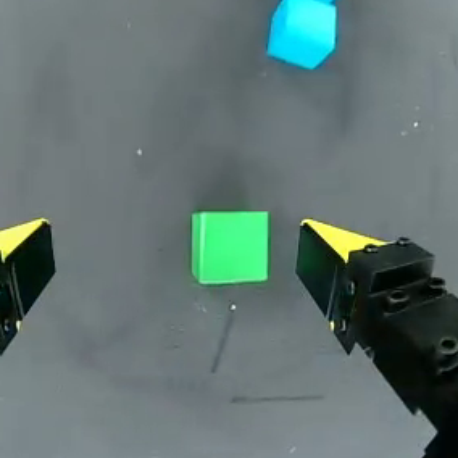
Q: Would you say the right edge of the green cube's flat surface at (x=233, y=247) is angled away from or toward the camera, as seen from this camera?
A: away
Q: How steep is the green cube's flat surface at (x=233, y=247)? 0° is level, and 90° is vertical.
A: 1°
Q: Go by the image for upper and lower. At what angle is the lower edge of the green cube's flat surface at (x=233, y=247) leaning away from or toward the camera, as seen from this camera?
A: away by 5°
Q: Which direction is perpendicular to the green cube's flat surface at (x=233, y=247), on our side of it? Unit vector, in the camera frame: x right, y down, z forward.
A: (0.23, 0.04, -0.97)
